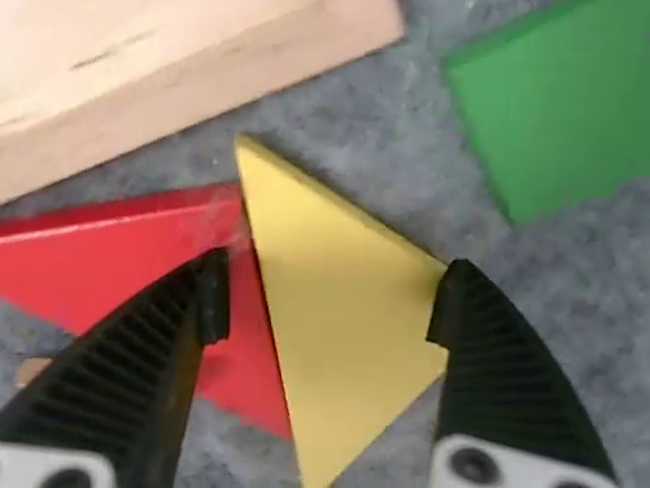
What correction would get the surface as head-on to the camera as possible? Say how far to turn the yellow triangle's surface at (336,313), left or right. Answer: turn it left by 6 deg
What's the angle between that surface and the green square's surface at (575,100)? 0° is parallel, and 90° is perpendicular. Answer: 2 deg
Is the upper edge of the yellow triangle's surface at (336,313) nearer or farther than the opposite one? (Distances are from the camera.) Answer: nearer
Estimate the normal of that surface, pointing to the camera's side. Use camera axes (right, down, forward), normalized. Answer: [0.08, 0.53, -0.85]
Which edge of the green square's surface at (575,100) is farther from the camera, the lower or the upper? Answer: lower
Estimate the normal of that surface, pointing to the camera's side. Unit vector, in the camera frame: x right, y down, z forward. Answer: [0.05, 0.54, -0.84]
